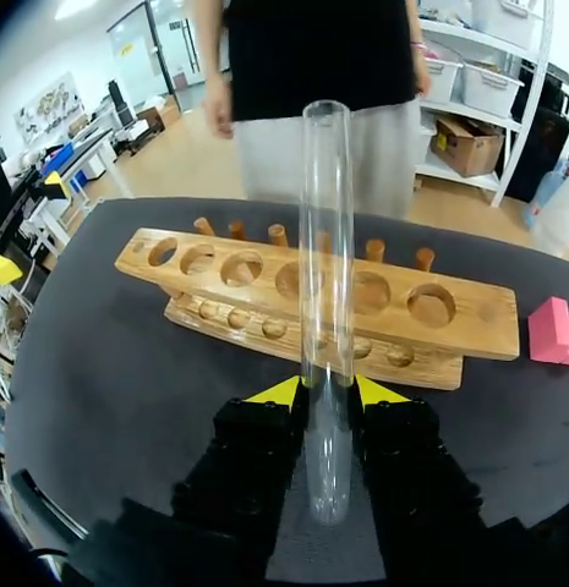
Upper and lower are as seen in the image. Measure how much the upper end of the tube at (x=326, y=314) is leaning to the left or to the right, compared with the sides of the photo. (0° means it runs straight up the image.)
0°
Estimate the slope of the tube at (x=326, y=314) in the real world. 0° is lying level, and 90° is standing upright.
26°
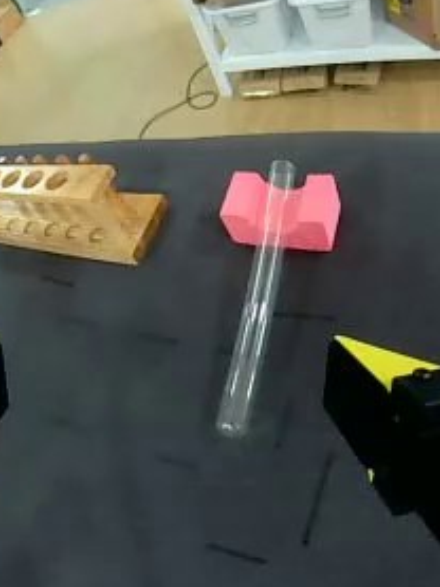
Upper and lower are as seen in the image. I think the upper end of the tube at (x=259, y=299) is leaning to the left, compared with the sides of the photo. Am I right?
no
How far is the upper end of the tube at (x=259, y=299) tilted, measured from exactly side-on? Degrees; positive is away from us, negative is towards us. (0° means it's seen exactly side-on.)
19
